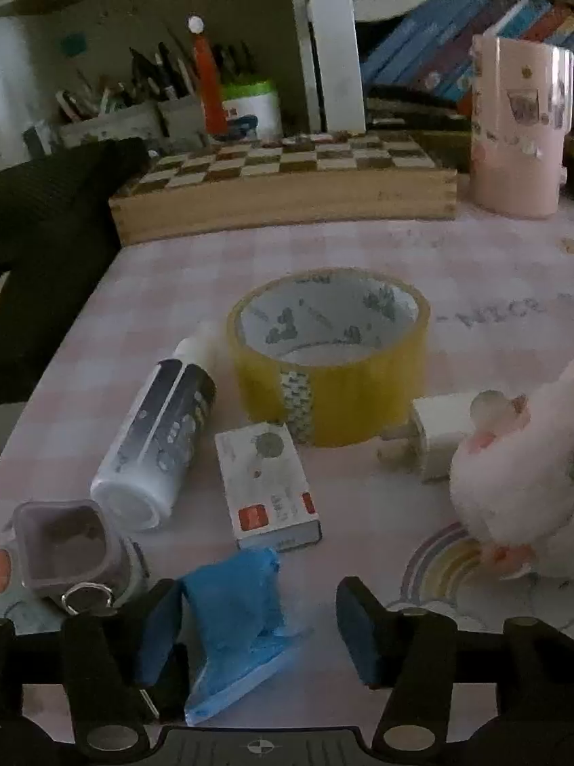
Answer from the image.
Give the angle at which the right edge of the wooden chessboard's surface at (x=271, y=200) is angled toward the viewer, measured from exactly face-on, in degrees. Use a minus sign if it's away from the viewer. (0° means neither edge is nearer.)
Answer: 4
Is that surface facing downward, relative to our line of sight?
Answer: yes
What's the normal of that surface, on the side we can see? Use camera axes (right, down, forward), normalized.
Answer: [-0.05, 0.53, -0.85]
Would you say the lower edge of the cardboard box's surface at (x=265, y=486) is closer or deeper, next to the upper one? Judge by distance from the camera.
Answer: closer
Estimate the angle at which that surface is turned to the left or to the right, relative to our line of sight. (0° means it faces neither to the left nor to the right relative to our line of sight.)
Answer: left by 7 degrees
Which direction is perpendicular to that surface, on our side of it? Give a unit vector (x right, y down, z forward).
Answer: [-0.07, -0.74, -0.67]
